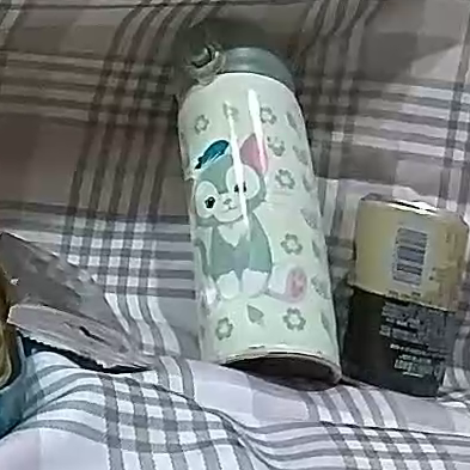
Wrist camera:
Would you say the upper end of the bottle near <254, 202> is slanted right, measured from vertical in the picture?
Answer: no
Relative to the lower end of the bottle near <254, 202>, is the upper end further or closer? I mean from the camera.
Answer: further
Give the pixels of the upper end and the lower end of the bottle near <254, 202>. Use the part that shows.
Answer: <221, 21> and <275, 387>
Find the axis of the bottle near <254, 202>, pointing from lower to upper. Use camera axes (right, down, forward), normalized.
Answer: [-0.08, -0.88, 0.46]
